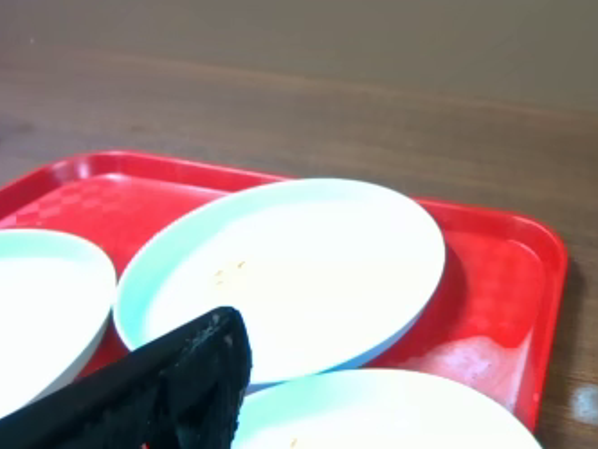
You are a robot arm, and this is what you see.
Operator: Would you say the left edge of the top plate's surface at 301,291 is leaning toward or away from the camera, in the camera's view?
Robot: away
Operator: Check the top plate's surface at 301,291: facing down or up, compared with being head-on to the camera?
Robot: up
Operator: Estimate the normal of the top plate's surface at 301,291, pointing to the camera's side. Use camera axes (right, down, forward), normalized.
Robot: (-0.13, -0.81, -0.57)
